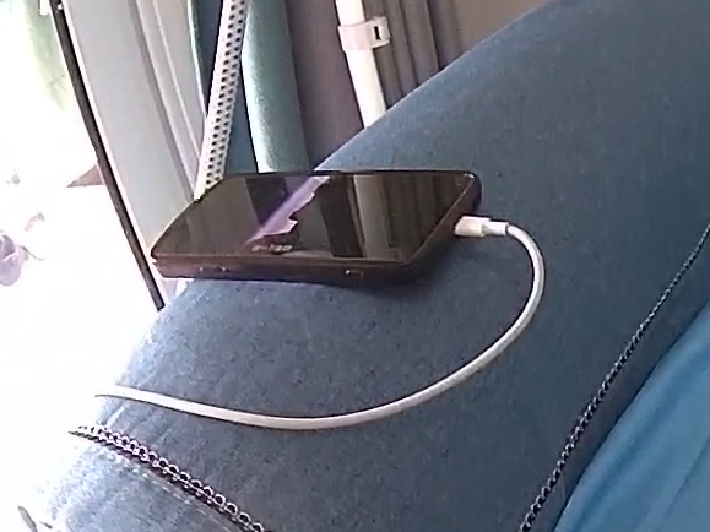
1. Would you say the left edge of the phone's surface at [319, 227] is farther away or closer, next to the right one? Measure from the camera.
farther away
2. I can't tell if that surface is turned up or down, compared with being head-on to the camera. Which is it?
up
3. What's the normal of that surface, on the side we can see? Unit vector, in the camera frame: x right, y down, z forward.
[-0.26, -0.81, -0.52]
